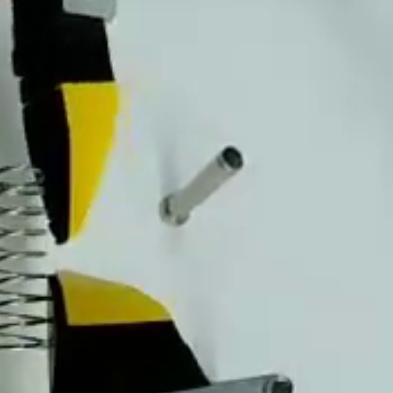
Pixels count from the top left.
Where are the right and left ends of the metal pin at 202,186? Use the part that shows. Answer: 239,151 and 163,220
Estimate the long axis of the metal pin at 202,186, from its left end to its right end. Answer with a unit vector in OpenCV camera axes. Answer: (0.46, -0.40, -0.79)
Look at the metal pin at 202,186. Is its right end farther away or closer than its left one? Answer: Closer.
